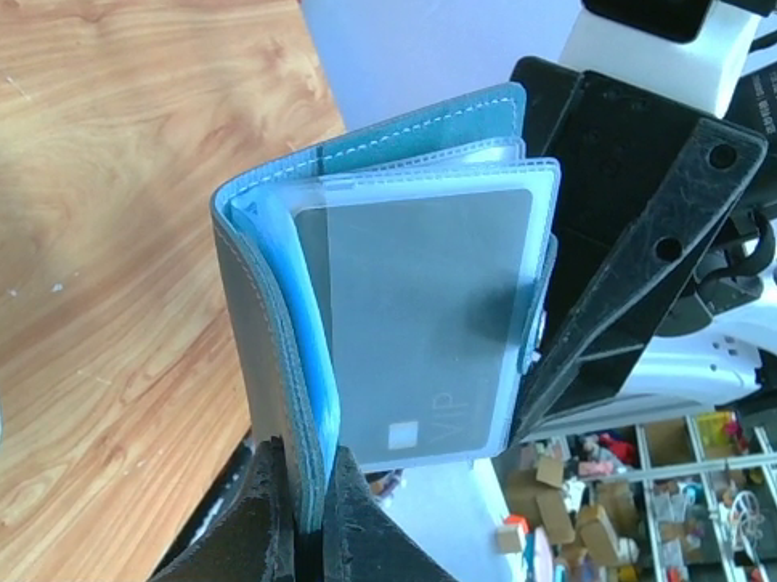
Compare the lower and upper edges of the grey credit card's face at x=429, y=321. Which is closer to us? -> the upper edge
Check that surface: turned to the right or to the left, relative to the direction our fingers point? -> to the right
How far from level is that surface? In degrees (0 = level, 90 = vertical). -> 70 degrees
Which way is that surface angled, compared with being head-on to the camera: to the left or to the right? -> to the right
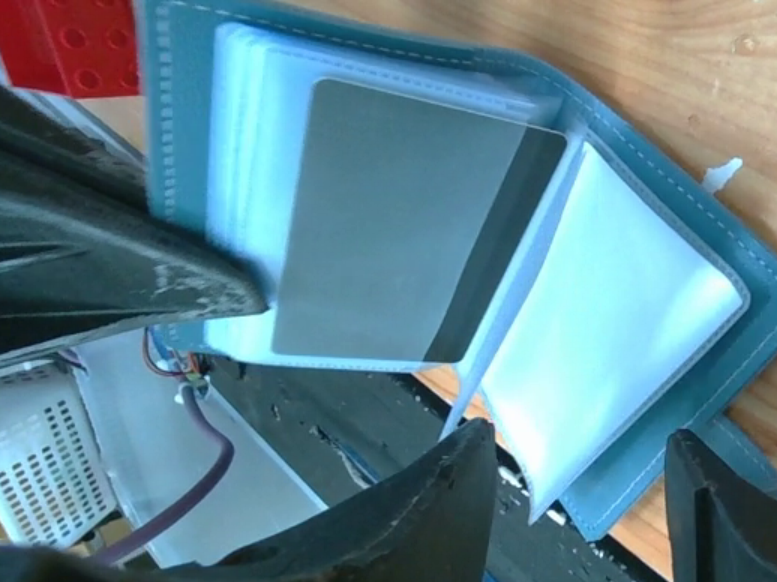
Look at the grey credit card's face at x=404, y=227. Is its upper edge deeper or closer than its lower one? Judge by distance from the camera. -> closer
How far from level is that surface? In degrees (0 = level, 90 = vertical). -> 61 degrees
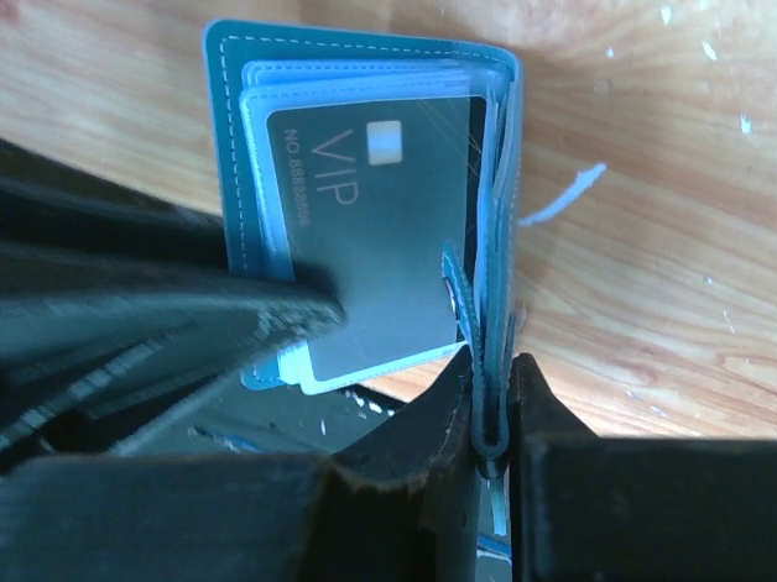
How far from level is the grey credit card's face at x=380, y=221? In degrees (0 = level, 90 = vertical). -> 41 degrees
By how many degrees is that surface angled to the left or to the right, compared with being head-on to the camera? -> to the right by 13 degrees
